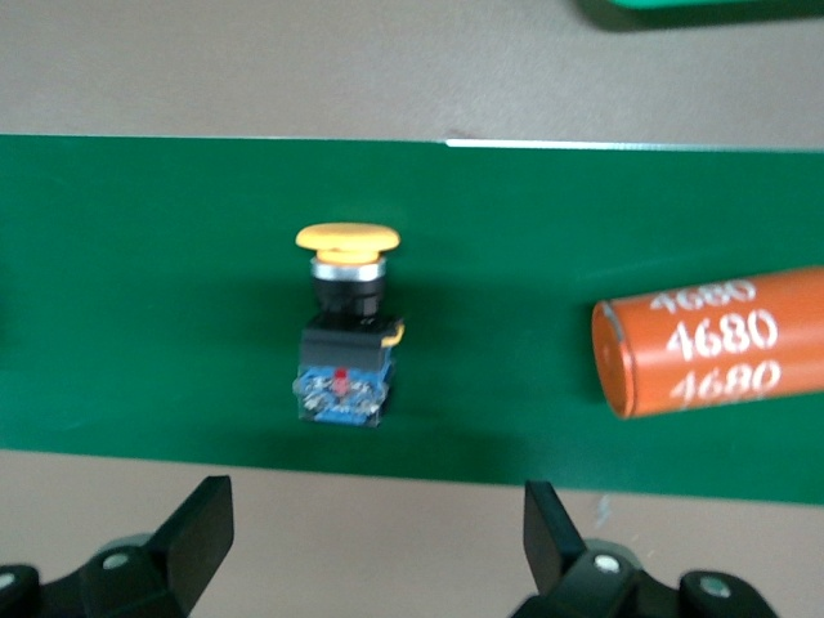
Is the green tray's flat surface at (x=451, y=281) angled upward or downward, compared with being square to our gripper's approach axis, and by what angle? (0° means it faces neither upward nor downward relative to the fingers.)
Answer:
5 deg down.
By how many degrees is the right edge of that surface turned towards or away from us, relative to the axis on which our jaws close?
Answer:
5 deg towards.
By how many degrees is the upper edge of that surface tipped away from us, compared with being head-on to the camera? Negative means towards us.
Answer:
-8
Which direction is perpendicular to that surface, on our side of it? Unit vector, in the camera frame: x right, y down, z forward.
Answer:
x=-0.09, y=0.19, z=-0.98
